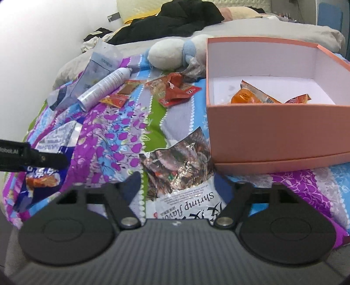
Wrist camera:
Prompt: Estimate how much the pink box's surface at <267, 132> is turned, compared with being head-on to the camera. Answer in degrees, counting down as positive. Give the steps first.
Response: Normal (right, down, forward): x=-0.18, y=0.74, z=-0.64
Result: 46

